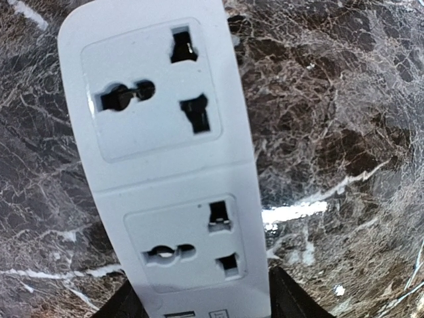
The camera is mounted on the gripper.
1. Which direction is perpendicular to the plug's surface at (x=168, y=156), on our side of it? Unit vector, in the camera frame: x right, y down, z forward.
(0.08, 0.21, -0.97)
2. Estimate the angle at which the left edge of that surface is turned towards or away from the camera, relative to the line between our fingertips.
4° towards.
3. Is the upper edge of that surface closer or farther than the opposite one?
Closer.
